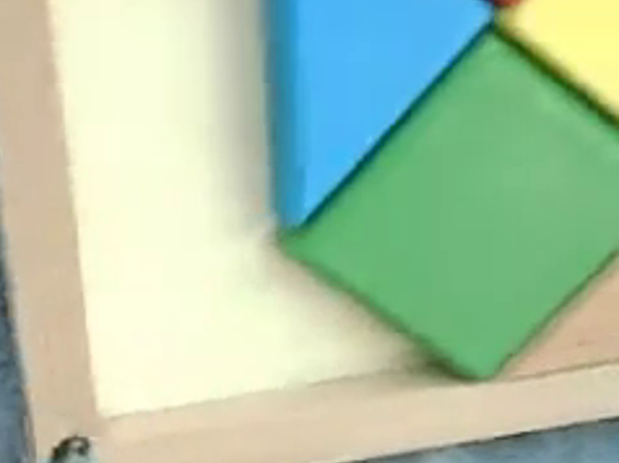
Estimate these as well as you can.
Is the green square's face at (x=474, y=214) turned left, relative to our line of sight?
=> no
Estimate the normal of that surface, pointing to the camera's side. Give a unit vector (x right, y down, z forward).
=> [0.36, 0.34, -0.87]
